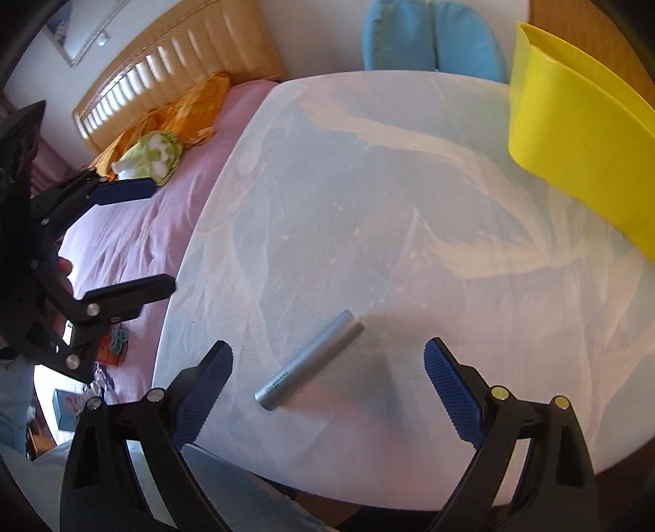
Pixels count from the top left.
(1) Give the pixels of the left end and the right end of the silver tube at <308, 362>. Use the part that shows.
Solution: <261, 405> and <355, 316>
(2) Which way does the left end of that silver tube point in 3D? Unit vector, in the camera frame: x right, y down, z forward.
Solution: (-0.71, 0.69, -0.13)
